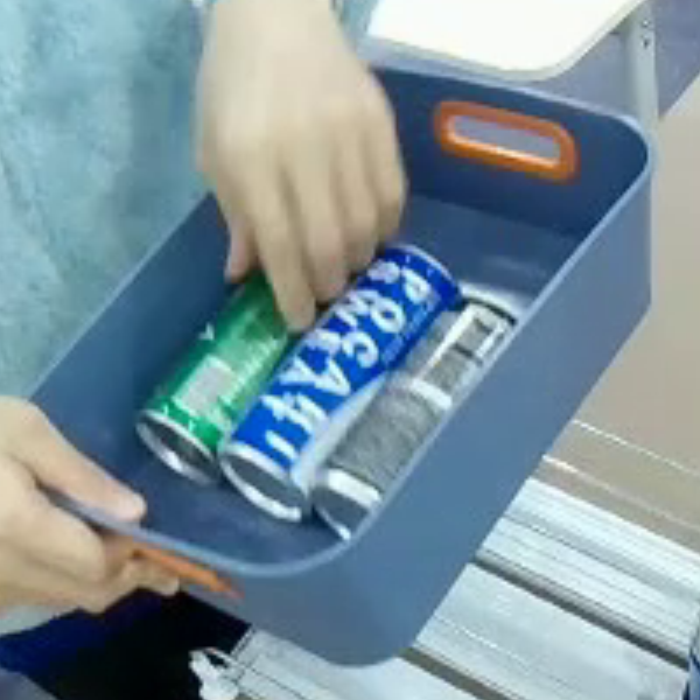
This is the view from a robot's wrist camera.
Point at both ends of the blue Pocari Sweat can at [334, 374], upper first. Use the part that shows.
[432, 257] and [239, 493]

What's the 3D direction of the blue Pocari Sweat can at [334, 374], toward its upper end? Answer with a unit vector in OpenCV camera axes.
(0.56, -0.69, 0.46)

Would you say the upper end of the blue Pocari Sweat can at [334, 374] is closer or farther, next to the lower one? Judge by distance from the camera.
Farther.

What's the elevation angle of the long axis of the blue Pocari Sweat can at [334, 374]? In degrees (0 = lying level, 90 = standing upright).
0°.

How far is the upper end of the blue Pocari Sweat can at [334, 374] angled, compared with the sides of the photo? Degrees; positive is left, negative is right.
-39

